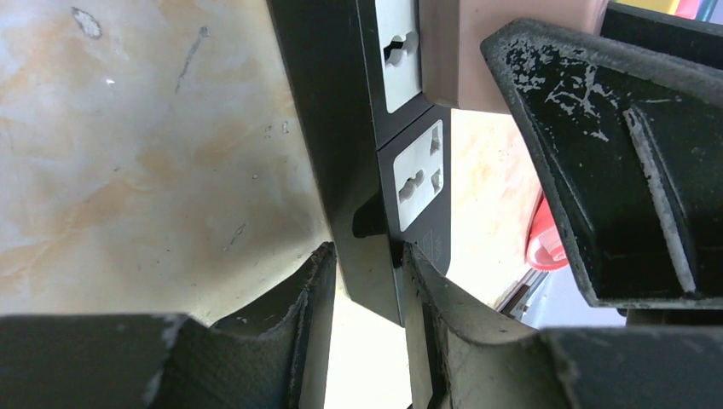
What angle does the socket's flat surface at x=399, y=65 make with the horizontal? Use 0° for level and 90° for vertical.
2 deg
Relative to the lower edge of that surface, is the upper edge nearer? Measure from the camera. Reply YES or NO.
YES
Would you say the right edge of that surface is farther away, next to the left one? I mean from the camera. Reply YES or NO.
YES
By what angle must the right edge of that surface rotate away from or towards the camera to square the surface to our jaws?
Turn it towards the camera by 47 deg
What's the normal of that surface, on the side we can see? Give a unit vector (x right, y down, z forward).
x=0.72, y=0.33, z=-0.61
